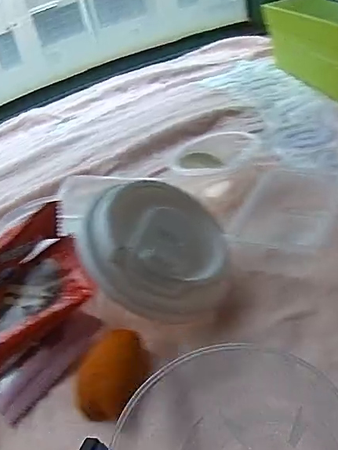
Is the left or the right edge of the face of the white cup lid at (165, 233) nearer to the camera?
Left.
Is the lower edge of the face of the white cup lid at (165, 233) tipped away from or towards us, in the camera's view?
Towards.
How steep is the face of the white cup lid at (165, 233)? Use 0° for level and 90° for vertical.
43 deg.
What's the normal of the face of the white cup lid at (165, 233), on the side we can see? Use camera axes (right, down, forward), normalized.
(0.43, -0.63, -0.65)
